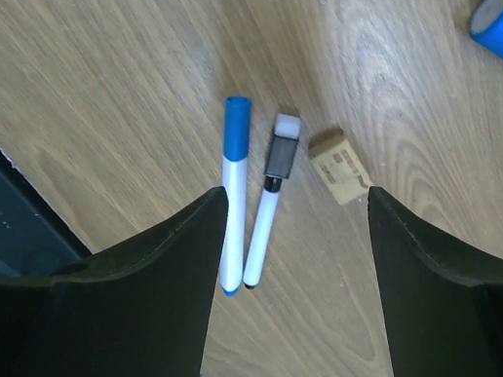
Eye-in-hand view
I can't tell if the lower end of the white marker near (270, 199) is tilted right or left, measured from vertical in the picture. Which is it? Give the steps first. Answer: Ends: lower (248, 287); upper (291, 115)
Result: Left.
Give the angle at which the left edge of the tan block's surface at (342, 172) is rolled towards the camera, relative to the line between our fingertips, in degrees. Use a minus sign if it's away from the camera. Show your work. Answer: Normal (right, down, forward): [-0.01, 0.51, -0.86]
Line between the fingertips: [0.99, 0.00, -0.16]
Result: 7
